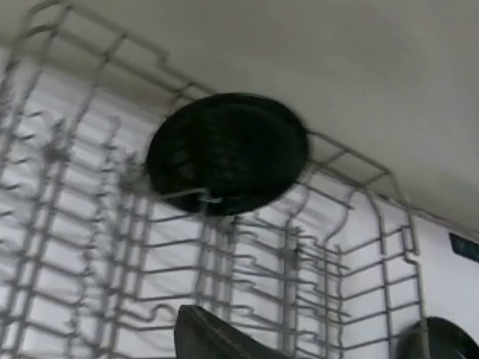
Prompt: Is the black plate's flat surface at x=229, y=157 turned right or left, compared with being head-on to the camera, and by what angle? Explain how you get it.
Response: Normal (right, down, forward): x=0.09, y=0.65, z=-0.75
Result: Right by 6 degrees.

